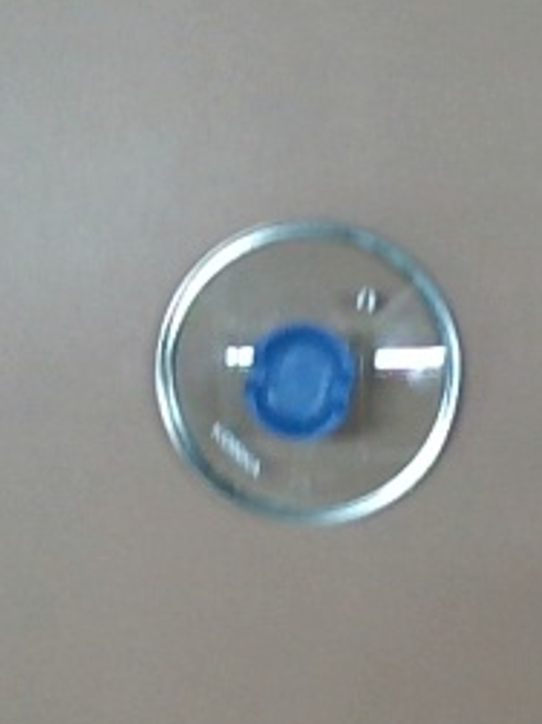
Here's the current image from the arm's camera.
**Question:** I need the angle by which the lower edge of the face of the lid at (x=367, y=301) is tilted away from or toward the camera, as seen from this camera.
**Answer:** 0 degrees.

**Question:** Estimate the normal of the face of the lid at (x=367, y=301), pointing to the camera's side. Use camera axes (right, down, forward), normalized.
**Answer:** x=-0.11, y=0.05, z=-0.99

